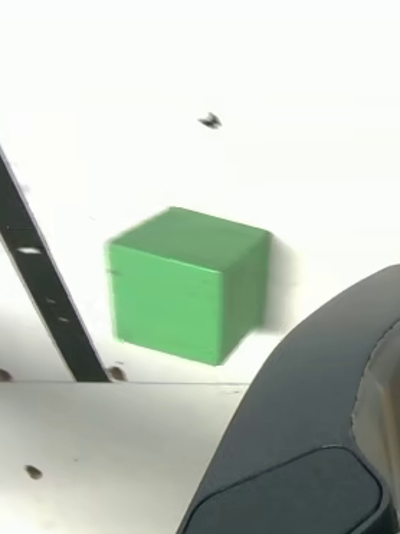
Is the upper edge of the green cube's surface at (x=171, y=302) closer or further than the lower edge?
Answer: closer
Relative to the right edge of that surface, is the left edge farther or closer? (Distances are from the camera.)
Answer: farther
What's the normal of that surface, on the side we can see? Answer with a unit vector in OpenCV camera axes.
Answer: x=-0.47, y=0.39, z=-0.79
